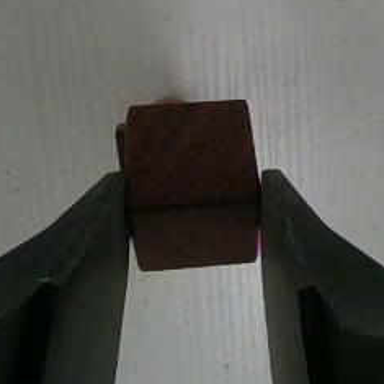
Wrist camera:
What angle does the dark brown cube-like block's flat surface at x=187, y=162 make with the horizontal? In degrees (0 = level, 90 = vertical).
32°

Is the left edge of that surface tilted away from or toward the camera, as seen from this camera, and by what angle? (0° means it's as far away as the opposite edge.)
toward by 1°

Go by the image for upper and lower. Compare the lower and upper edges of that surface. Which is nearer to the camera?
lower

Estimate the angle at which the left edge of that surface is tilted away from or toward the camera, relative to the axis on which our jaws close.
toward by 4°

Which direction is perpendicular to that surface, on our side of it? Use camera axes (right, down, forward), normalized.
[0.02, -0.31, -0.95]

